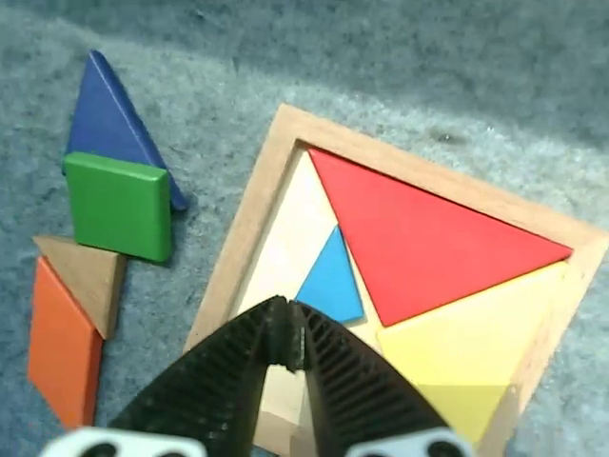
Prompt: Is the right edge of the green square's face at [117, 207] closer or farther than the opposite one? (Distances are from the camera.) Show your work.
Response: Normal (right, down, forward): [-0.20, 0.44, -0.88]
Result: Closer.

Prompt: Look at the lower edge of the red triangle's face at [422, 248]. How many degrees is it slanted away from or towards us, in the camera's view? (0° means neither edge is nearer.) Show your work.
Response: Normal (right, down, forward): [-0.12, 0.07, -0.99]
Result: Away by 7°.

